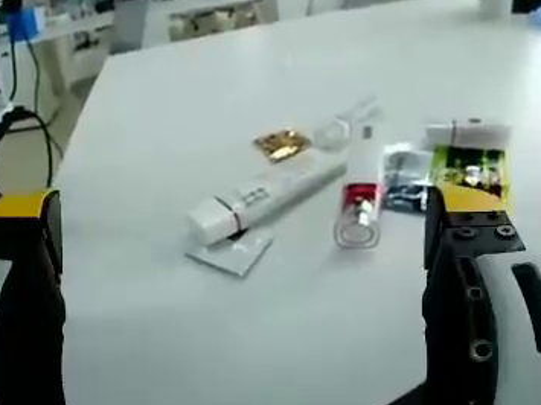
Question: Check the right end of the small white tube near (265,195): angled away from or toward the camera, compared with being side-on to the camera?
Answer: Away from the camera.

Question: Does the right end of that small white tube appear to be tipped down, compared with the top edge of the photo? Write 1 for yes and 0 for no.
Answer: 0

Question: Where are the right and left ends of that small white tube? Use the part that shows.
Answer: (337,153) and (190,231)

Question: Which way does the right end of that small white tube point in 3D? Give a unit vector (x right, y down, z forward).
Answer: x=0.74, y=-0.42, z=0.52

